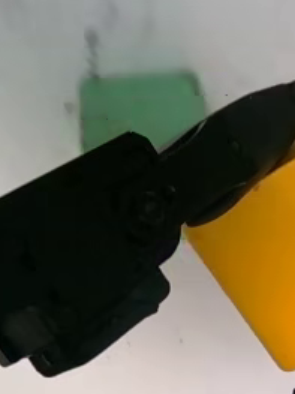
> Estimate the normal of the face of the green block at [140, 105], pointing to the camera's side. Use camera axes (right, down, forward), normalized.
x=-0.13, y=-0.77, z=-0.63
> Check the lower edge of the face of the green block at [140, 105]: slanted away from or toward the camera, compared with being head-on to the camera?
toward the camera
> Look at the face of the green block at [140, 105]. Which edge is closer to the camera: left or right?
the right edge
